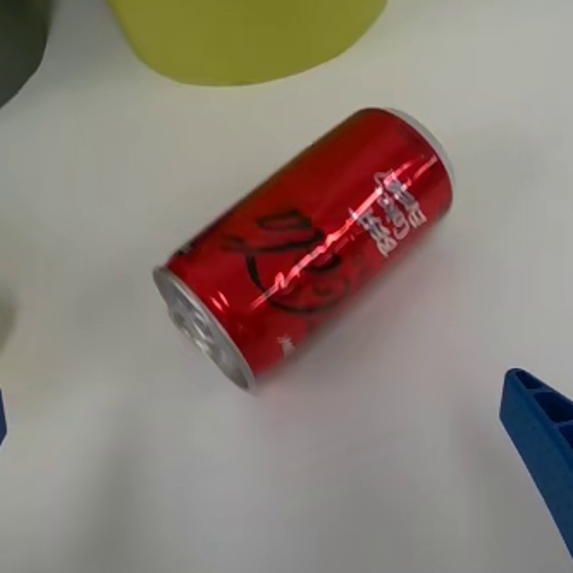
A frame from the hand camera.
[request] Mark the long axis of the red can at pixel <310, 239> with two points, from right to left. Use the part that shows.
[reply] <429, 133> and <192, 344>
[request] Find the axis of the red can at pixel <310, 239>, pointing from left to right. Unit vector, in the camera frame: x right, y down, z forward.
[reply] (0.71, -0.64, 0.28)
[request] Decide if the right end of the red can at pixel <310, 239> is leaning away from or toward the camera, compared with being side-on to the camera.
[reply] Away.
